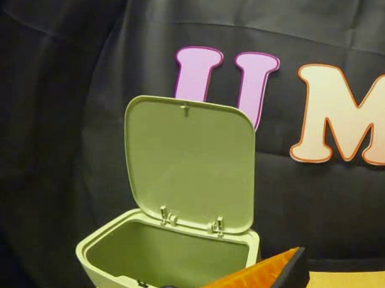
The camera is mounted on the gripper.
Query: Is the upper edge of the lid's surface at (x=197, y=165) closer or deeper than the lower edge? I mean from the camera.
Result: closer
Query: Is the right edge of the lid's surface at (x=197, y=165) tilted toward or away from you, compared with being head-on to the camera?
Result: toward me
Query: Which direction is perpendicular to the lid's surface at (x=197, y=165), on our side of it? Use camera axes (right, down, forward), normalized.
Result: (-0.36, 0.27, -0.89)
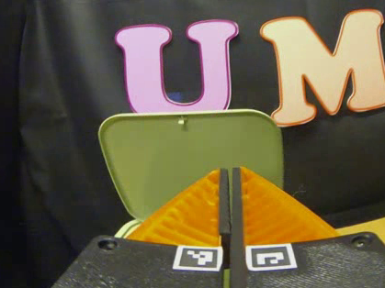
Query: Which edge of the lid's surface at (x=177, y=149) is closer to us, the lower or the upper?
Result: the upper edge
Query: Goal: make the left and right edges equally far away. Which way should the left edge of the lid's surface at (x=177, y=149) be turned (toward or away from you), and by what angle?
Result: turn it 9 degrees toward me
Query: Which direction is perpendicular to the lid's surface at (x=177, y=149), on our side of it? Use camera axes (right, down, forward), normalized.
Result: (-0.10, 0.45, -0.89)
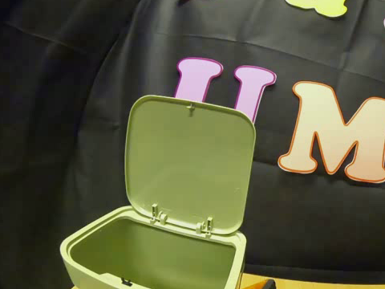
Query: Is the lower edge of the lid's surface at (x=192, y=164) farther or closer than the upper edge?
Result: farther
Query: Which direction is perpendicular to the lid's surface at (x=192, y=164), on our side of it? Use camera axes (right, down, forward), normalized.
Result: (-0.33, 0.21, -0.92)
